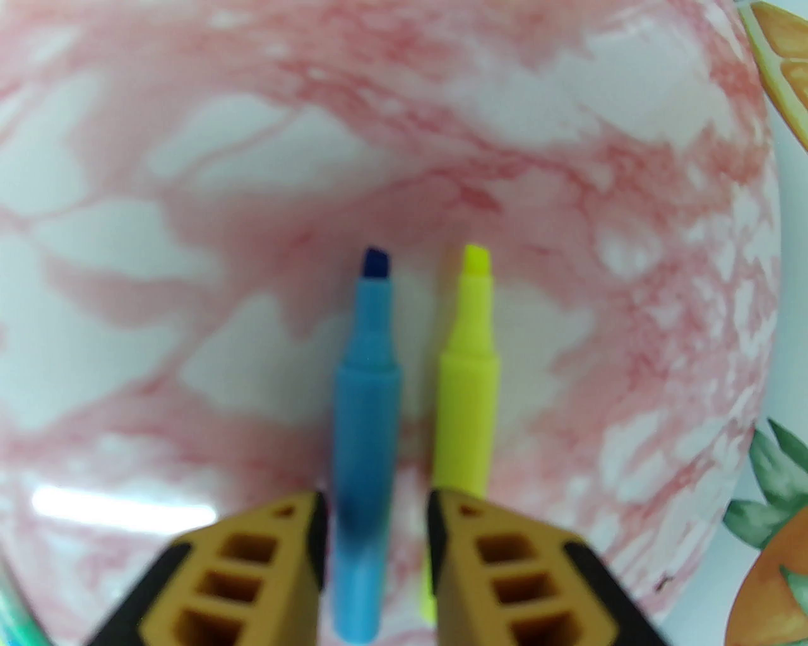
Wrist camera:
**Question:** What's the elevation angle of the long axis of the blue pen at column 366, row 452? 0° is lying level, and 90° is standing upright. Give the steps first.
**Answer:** Ends: lower column 358, row 643; upper column 375, row 248
Axis, upper to lower (right, down, forward): (-0.05, 0.99, 0.11)
Up: (0.33, 0.17, -0.93)
Result: 3°.

